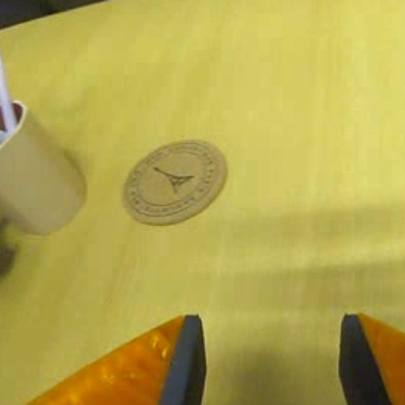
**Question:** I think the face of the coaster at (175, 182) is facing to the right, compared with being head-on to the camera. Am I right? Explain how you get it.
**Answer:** Normal (right, down, forward): [-0.39, -0.57, -0.72]
Result: no

